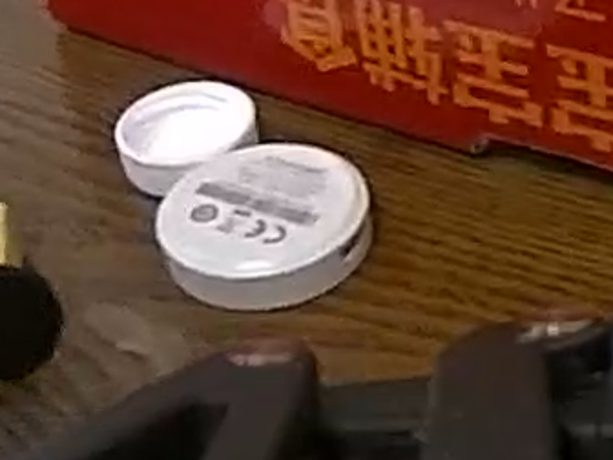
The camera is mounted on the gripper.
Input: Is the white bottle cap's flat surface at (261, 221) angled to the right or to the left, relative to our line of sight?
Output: left
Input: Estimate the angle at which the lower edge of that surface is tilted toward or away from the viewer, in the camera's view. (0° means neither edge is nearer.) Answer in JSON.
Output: {"direction": "toward", "degrees": 52}
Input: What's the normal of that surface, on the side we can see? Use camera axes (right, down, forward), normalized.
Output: (-0.16, -0.77, -0.62)
